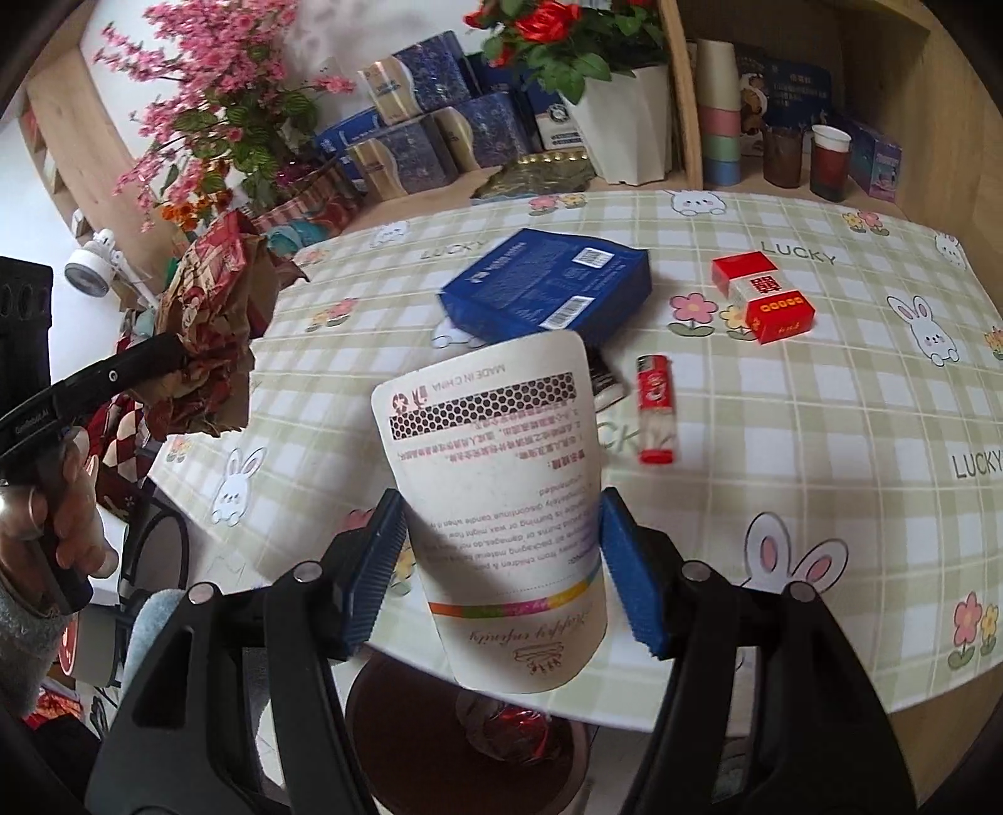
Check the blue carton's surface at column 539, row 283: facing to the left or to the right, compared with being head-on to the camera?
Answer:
Left.
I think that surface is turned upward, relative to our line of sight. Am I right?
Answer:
Yes.
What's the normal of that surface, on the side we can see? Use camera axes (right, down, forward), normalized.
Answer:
(-0.34, -0.59, -0.73)
